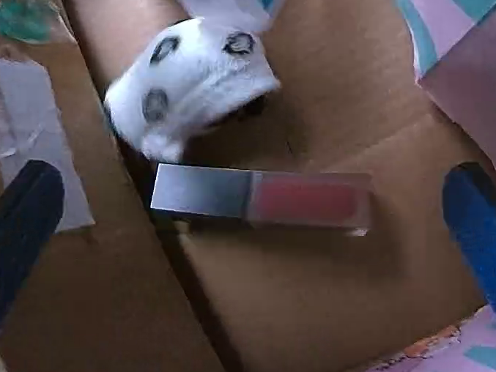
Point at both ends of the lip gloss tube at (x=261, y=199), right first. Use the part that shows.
(x=371, y=203) and (x=152, y=188)
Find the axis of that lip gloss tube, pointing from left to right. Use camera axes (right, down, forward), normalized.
(0.98, 0.07, -0.20)
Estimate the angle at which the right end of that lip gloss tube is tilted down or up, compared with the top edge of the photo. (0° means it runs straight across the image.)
4° down
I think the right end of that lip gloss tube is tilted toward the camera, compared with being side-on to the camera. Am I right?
yes
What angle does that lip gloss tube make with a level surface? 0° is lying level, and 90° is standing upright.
2°
